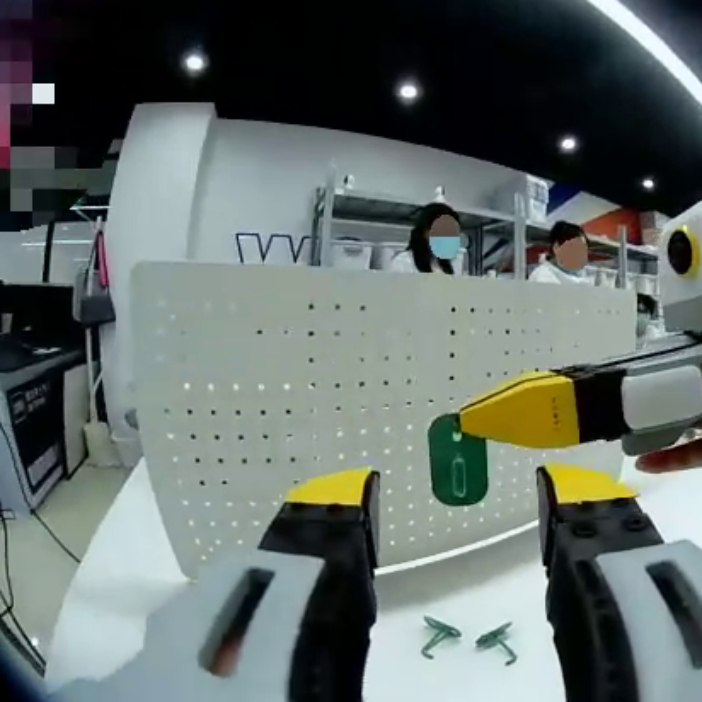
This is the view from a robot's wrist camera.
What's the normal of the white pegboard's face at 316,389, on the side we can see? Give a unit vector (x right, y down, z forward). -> x=0.22, y=0.12, z=-0.97
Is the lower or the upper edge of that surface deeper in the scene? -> Lower.
